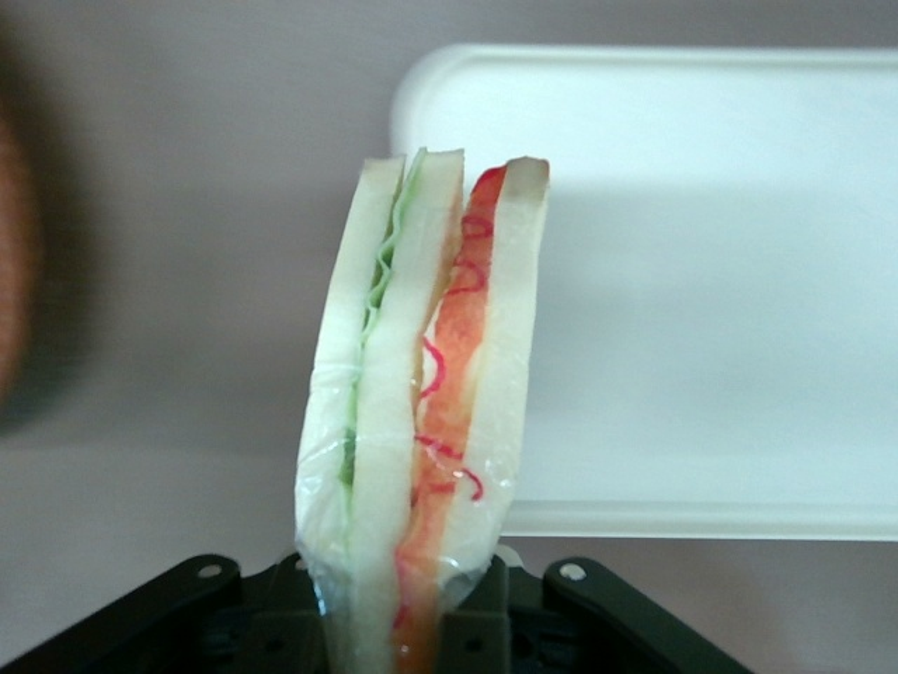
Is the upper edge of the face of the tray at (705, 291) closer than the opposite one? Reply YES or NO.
YES
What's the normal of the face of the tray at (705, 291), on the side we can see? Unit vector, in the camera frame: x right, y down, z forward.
(-0.02, 0.38, -0.93)
